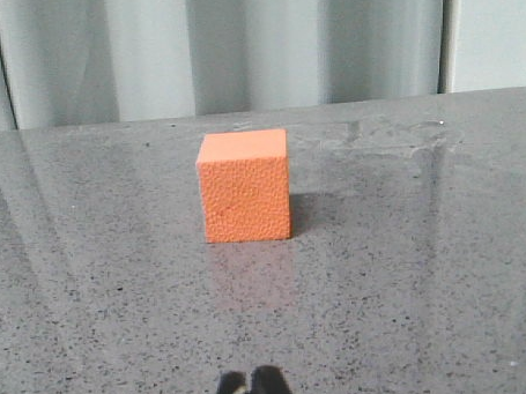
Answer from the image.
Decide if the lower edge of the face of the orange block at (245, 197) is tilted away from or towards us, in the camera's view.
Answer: away
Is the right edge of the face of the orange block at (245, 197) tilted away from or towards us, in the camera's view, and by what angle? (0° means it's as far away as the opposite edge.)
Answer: towards by 2 degrees
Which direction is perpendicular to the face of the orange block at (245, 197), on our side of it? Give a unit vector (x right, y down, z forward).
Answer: x=-0.01, y=0.37, z=-0.93
